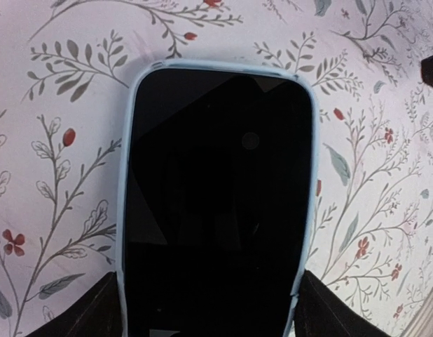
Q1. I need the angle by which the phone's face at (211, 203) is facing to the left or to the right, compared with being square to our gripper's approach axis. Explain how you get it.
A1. Normal (right, down, forward): (0.06, 0.01, -1.00)
Fingers: (-0.03, -0.44, 0.90)
Result: 2° right.

